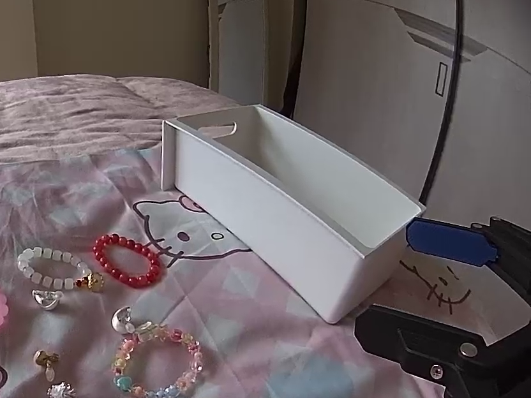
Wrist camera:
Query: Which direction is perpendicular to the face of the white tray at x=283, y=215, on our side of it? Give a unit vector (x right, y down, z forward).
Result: [-0.69, 0.34, -0.64]
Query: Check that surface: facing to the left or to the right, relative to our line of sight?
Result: left
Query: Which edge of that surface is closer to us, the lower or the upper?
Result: the upper edge
